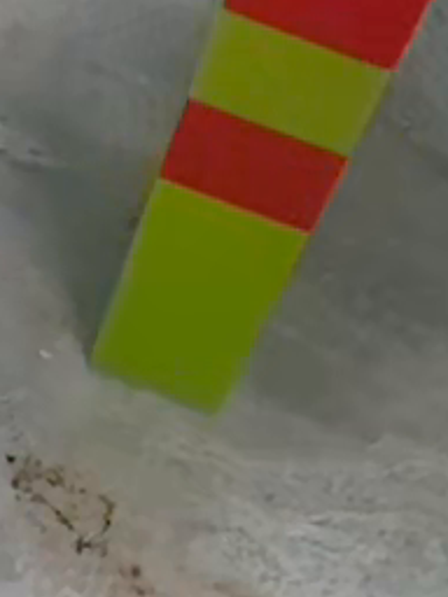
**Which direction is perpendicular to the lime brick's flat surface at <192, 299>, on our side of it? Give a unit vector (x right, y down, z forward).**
x=-0.19, y=0.71, z=-0.67

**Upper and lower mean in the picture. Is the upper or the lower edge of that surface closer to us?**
Upper

